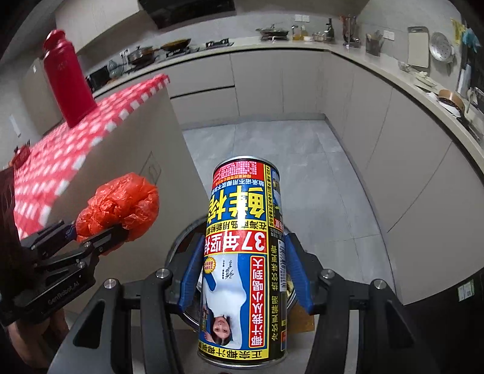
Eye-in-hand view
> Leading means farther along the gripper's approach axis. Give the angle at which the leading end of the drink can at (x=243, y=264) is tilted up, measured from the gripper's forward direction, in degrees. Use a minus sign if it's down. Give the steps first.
Ends: upper (x=246, y=156); lower (x=240, y=368)
Axis, lower to upper (right, down, forward): (0.03, -0.86, 0.51)
Fingers: (0.01, -0.24, 0.97)
Result: 45
